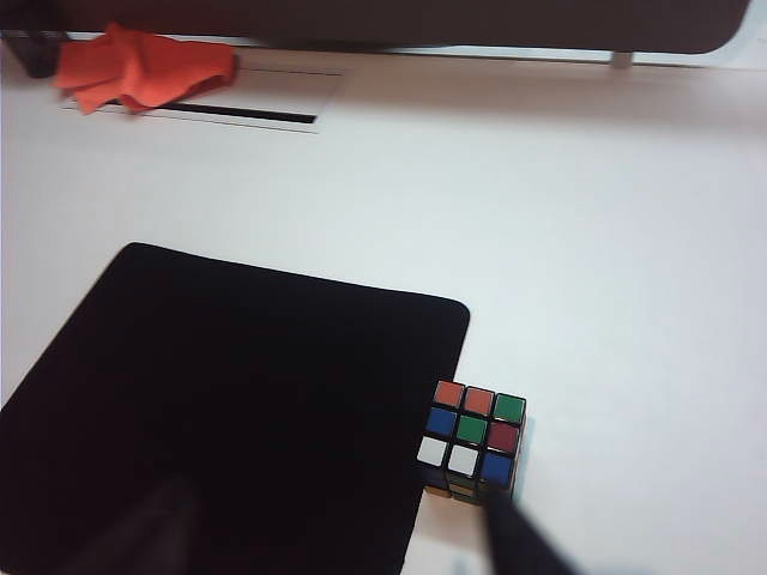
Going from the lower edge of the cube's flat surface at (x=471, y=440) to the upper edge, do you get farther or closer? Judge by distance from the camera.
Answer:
Farther.
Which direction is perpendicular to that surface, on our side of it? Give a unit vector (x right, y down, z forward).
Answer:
(-0.17, -0.58, -0.79)
